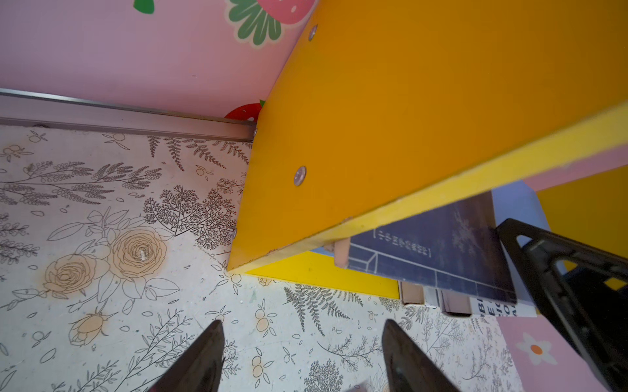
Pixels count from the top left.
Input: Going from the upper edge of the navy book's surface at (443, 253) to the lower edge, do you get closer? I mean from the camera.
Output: Yes.
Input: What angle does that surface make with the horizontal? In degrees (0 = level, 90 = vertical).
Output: 5 degrees.
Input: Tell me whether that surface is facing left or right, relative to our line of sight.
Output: Right.
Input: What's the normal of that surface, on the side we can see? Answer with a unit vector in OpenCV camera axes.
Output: [0.57, -0.26, -0.78]
